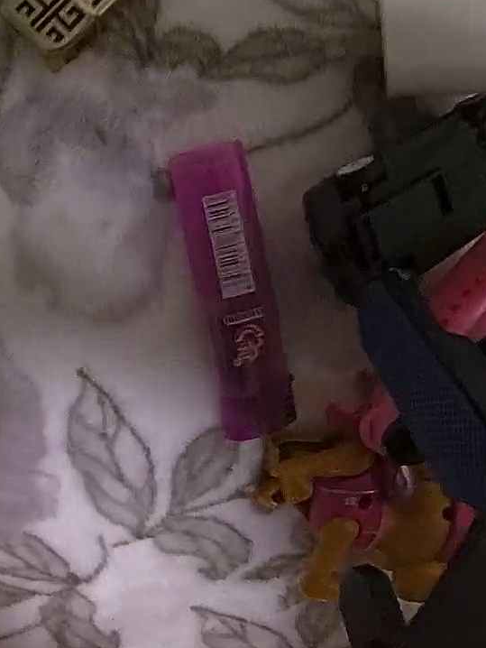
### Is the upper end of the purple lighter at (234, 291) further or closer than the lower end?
closer

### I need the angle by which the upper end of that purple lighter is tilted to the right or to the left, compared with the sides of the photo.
left by 12°

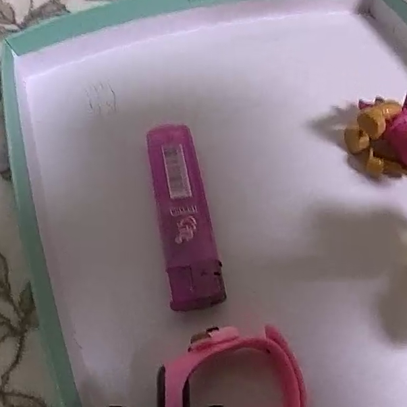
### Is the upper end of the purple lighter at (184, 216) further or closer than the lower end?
further

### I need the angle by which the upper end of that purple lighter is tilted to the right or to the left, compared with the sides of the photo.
left by 10°

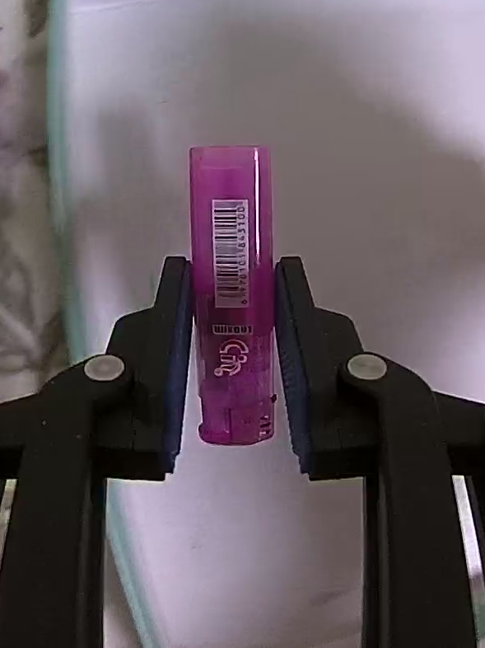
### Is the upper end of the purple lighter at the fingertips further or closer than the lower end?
closer

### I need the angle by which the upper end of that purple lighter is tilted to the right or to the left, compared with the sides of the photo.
left by 1°

